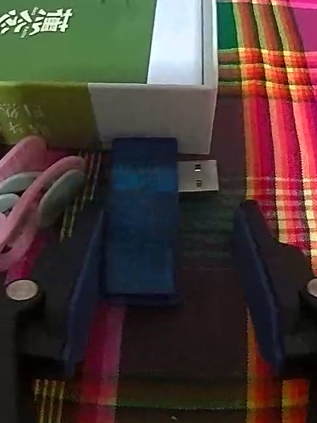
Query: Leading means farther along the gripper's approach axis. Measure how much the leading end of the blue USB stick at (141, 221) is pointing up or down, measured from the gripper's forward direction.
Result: 36 degrees up
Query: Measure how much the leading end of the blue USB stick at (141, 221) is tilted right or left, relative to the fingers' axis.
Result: 2 degrees right
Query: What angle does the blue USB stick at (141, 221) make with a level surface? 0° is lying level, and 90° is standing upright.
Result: 0 degrees
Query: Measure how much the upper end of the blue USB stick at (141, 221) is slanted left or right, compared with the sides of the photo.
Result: 4 degrees right
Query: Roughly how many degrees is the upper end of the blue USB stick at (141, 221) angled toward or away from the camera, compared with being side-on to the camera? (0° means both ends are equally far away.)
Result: 24 degrees away
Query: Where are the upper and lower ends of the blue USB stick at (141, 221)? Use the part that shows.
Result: (147, 136) and (135, 306)
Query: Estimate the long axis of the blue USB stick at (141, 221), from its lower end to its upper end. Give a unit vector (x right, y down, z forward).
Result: (0.05, -0.91, 0.42)
